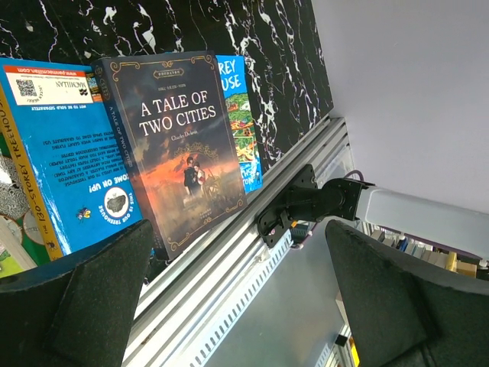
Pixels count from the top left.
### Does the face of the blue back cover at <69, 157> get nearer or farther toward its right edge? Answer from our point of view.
farther

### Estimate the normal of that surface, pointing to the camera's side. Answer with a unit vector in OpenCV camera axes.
x=0.90, y=-0.10, z=-0.43

